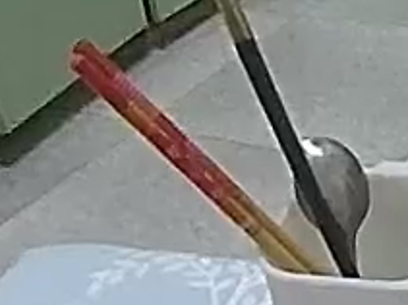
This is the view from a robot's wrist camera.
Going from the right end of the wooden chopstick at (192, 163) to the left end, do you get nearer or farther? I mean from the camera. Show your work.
Ends: left (73, 45); right (314, 278)
Axis, right to left (right, down, forward): [-0.65, -0.64, -0.41]
Result: Nearer

